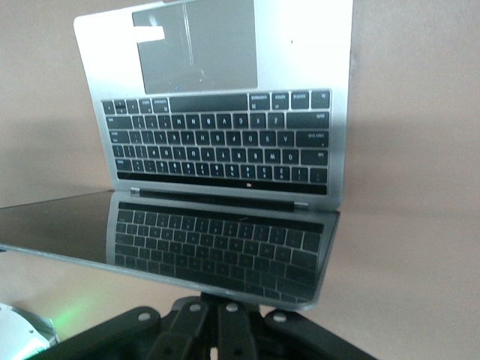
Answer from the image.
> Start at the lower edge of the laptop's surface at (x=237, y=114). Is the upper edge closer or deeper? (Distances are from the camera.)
Closer
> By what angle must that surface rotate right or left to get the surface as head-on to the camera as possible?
Turn it 22° right
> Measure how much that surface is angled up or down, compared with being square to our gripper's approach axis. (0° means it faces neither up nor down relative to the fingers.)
14° down
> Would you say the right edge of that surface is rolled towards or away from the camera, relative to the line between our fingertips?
Towards
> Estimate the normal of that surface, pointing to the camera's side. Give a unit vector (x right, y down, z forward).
[-0.36, 0.34, -0.87]
